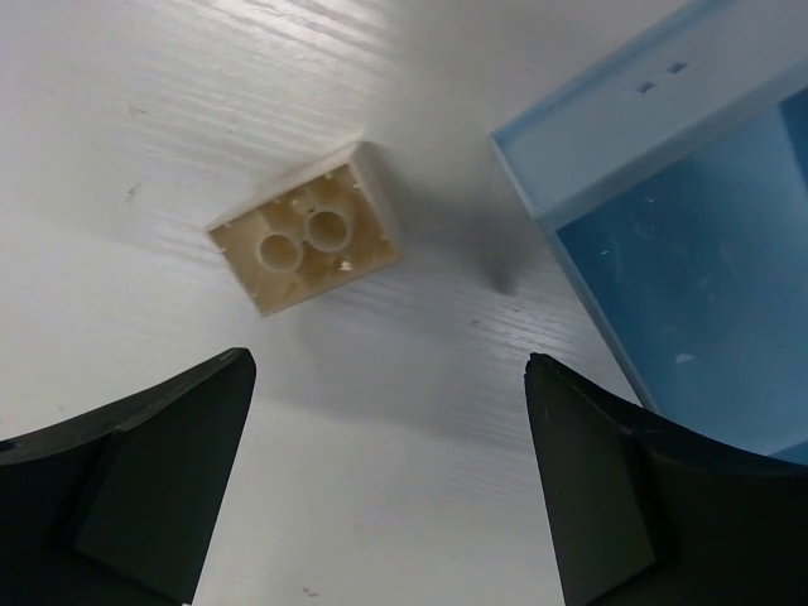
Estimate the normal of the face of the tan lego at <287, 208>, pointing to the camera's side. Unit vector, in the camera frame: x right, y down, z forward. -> x=-0.02, y=0.47, z=-0.88
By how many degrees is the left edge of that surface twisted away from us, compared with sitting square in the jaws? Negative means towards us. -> 1
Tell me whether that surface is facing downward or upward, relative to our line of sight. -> down
